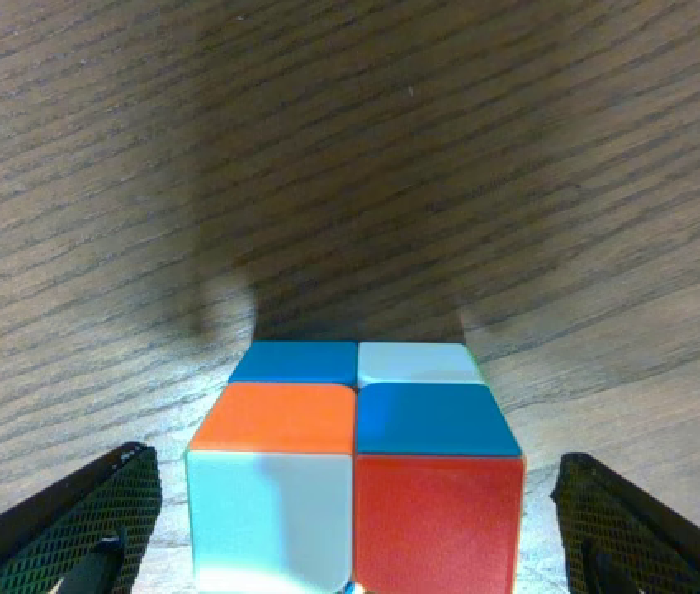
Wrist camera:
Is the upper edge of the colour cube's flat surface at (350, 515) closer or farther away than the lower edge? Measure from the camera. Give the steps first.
Normal (right, down, forward): x=-0.04, y=0.14, z=-0.99
Result: closer
